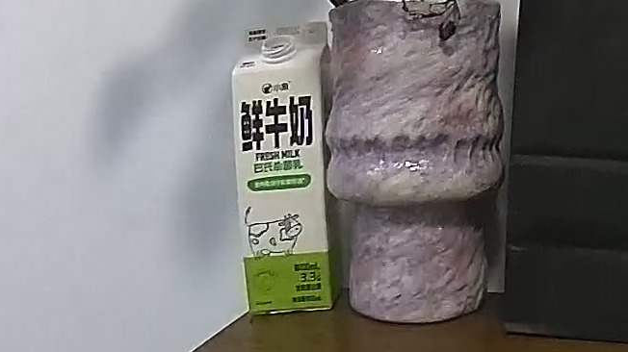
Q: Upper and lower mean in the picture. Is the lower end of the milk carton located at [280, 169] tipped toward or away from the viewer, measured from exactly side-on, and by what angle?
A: 4° away
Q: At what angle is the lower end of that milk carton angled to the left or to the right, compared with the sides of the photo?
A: 4° right
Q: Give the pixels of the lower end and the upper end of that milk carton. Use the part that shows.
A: [294, 313] and [275, 26]
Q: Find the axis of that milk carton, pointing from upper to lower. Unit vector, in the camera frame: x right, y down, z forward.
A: [0.09, 0.99, 0.09]
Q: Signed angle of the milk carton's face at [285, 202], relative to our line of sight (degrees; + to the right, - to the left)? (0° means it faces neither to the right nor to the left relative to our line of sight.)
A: -14
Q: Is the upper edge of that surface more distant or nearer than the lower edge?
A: nearer
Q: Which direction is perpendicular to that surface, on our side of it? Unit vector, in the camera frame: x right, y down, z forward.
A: [-0.21, 0.11, -0.97]
